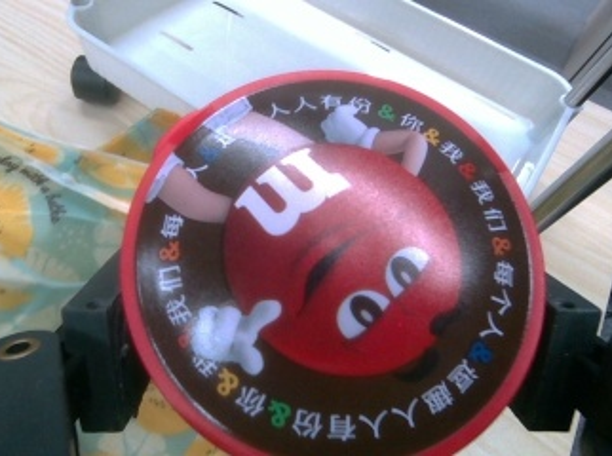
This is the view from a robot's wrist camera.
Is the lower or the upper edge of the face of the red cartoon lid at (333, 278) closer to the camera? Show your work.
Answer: Normal (right, down, forward): [0.08, -0.26, -0.96]
Result: The lower edge
